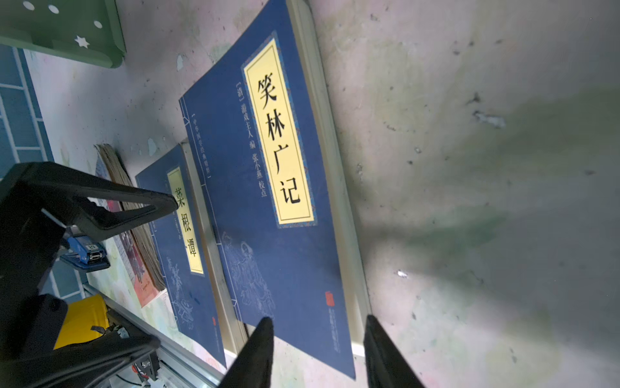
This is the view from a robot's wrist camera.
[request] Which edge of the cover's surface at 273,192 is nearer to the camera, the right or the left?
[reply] Right.
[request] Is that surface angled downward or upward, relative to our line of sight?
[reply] Down.
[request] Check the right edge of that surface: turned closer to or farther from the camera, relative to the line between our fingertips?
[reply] Closer.
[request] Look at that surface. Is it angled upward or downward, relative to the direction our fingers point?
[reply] Up.
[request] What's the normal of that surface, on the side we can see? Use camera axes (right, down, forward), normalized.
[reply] x=-0.59, y=0.15, z=-0.79
